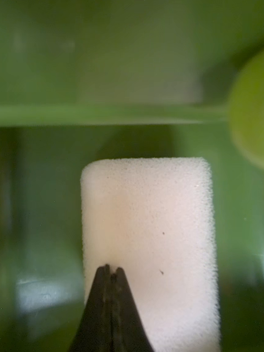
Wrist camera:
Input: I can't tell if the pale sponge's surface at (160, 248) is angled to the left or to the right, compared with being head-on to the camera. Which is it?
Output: Right.
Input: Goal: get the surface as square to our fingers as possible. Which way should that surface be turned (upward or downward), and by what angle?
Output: Turn it down by 30 degrees.
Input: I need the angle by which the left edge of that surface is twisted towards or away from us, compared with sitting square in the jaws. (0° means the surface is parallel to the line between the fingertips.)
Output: Towards by 10 degrees.
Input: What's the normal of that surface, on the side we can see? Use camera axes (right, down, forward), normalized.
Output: x=0.30, y=0.01, z=-0.95
